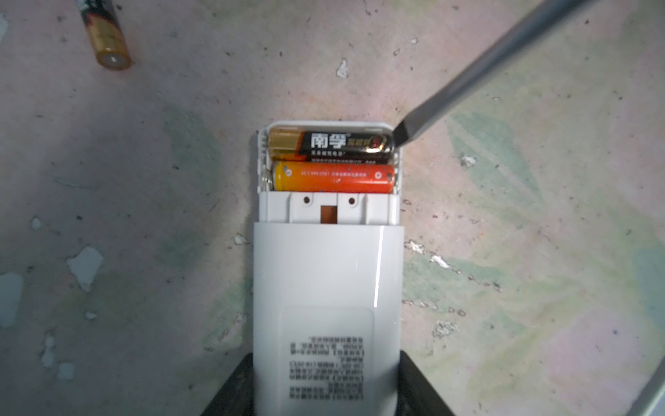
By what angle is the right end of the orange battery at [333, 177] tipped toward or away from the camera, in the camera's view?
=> Away by 1°
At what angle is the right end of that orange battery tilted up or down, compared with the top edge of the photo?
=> Down by 2°
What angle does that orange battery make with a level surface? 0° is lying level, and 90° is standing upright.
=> 3°
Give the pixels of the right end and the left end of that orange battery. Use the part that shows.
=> [394, 180] and [272, 175]
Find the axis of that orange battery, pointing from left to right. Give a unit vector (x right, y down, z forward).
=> x=1.00, y=0.04, z=0.02
